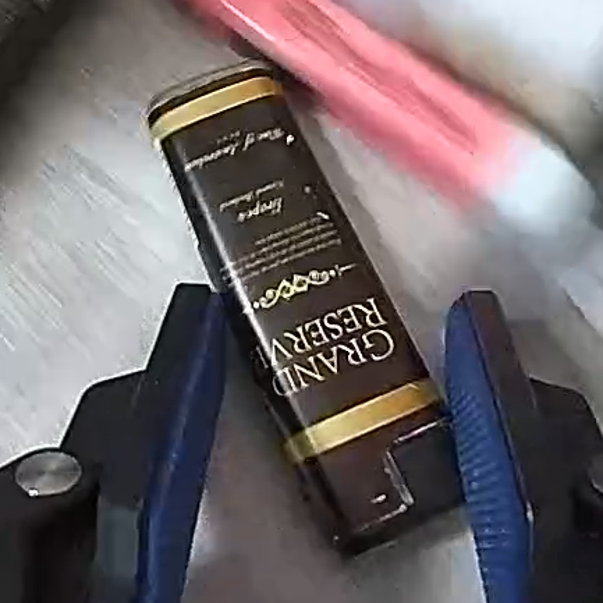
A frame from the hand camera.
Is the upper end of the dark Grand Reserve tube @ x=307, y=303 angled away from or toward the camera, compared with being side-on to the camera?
away
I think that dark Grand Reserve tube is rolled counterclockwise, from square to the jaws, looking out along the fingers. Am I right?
yep
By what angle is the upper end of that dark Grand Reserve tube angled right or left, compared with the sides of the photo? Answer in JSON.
{"direction": "left", "degrees": 24}
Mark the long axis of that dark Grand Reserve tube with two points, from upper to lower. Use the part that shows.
x=207, y=74 and x=413, y=529
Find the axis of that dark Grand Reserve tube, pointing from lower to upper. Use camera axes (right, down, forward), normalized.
[-0.39, -0.88, 0.29]
